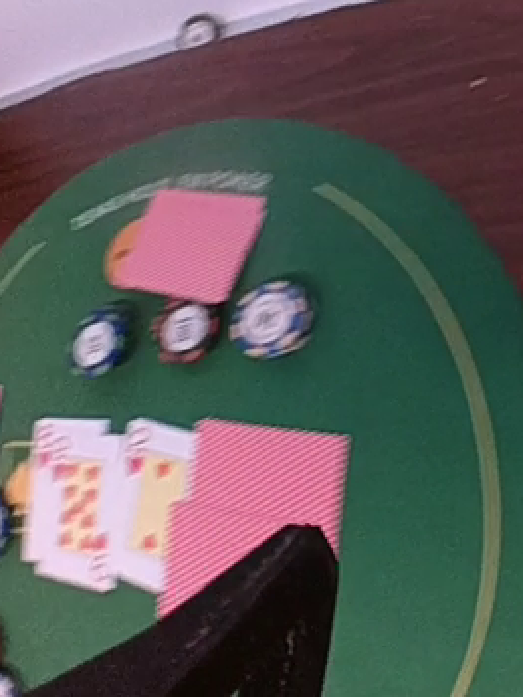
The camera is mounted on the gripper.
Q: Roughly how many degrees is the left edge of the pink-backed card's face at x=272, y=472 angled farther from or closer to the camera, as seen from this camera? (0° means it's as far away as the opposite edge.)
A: 30 degrees farther
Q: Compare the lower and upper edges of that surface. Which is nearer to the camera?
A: lower
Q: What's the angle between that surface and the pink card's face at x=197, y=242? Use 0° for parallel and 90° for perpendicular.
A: 6 degrees
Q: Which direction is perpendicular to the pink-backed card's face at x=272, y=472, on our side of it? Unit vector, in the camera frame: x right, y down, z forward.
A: x=-0.49, y=-0.31, z=-0.81
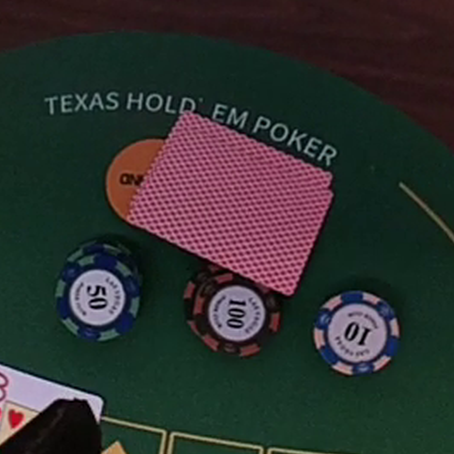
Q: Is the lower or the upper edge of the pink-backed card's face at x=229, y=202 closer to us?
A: lower
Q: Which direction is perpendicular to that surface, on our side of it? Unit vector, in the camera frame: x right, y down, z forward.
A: x=0.15, y=-0.42, z=-0.90
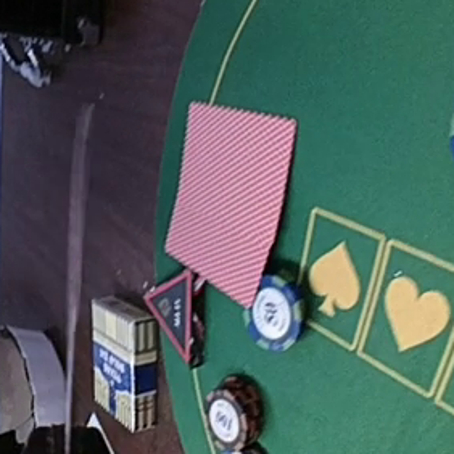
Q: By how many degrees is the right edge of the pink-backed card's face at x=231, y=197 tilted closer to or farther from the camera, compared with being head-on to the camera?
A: 50 degrees closer
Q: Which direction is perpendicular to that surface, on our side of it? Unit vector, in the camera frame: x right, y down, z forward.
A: x=-0.77, y=0.00, z=-0.64
